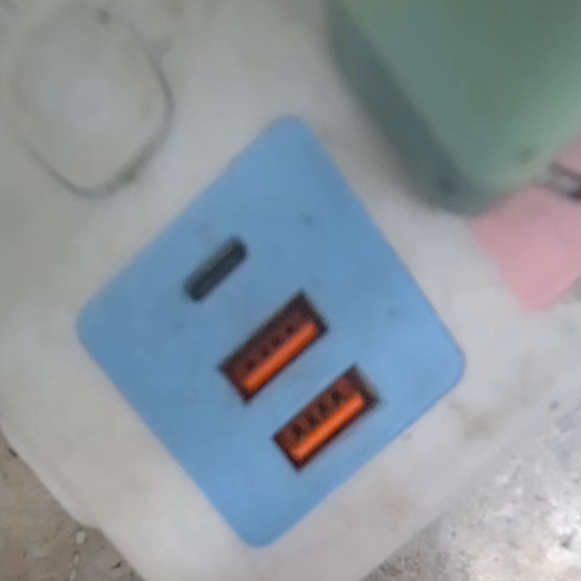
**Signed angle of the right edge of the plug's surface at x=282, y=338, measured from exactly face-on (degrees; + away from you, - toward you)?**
-2

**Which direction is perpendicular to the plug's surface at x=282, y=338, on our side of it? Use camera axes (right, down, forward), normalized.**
(-0.01, -0.11, -0.99)

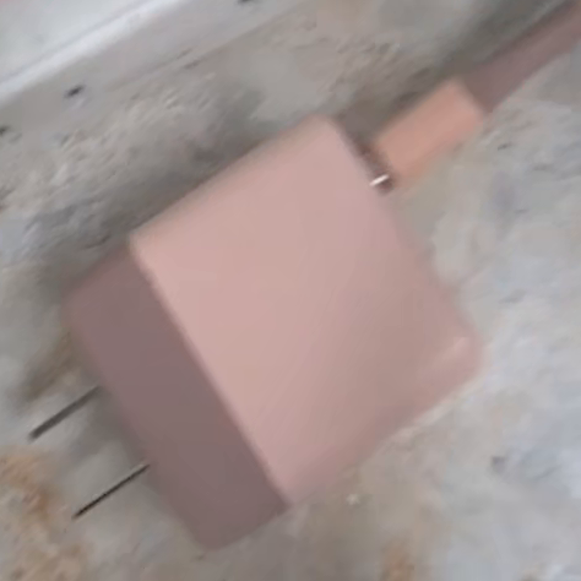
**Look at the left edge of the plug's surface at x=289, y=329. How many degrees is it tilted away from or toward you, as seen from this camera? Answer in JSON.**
{"direction": "toward", "degrees": 6}

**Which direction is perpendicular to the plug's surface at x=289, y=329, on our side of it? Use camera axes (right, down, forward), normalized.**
(0.10, -0.06, -0.99)

